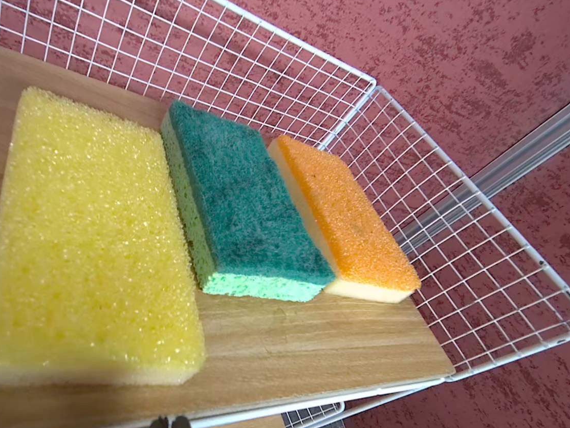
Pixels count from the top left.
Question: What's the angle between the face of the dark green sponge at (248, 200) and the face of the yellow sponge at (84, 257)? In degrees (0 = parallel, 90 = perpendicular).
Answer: 2°.

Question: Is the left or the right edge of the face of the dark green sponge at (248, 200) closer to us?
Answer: The left edge.

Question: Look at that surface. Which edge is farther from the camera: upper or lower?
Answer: The upper edge.

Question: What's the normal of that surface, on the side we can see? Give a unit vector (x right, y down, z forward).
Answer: [0.60, -0.65, -0.47]

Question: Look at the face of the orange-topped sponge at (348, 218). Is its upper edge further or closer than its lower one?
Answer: Further.

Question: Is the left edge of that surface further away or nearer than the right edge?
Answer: Nearer.

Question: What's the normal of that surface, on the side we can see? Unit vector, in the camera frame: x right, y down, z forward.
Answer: [0.62, -0.63, -0.46]

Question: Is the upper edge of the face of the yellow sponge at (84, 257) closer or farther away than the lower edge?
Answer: Farther away.

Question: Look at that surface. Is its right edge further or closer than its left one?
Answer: Further.

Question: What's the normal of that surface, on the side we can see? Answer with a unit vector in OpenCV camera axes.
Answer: [0.62, -0.62, -0.47]

